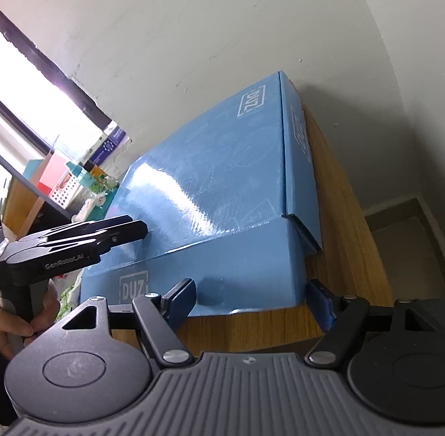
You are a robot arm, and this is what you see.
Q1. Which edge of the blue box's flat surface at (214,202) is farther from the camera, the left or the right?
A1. the left edge

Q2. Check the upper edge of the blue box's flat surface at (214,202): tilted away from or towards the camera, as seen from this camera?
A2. away from the camera

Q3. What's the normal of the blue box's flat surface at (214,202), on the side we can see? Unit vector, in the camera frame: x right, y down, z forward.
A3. (-0.60, -0.52, -0.60)

